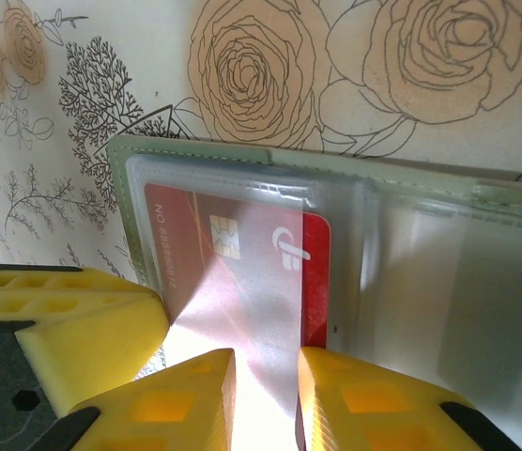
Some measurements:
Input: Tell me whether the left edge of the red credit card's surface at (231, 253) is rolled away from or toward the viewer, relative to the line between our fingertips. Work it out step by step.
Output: Normal (right, down, forward): (-0.56, 0.34, -0.75)
Line between the fingertips: (1.00, -0.02, -0.01)
Result: away from the viewer
